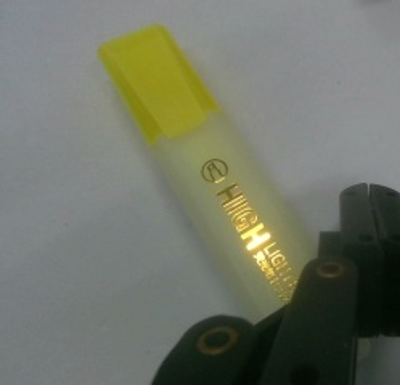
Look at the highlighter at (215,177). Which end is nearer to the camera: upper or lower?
The lower end.
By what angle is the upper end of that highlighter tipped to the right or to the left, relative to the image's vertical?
To the left by 32 degrees.
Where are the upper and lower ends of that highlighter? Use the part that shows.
(125,35) and (292,298)
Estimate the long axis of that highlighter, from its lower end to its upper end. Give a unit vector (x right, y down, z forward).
(-0.49, -0.83, 0.25)
